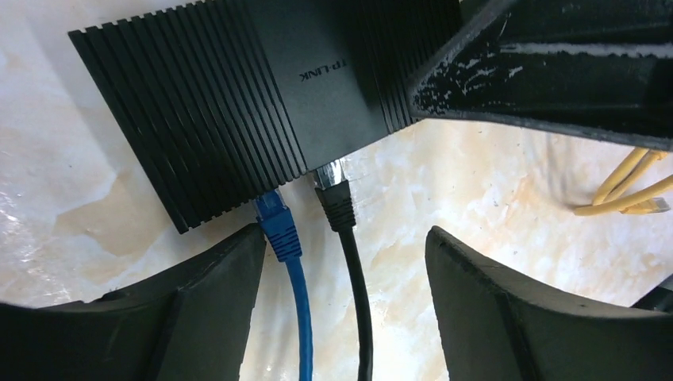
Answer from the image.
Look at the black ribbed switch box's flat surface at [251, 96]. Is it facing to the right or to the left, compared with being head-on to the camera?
Right
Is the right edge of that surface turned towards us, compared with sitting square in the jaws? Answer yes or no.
No
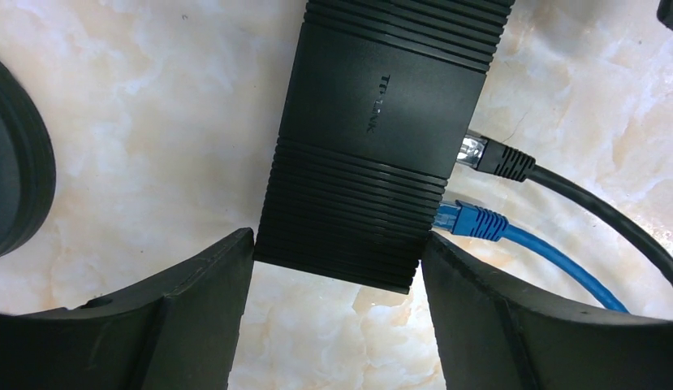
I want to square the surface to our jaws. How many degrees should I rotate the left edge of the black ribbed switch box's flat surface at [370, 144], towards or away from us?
Turn it 1 deg away from us
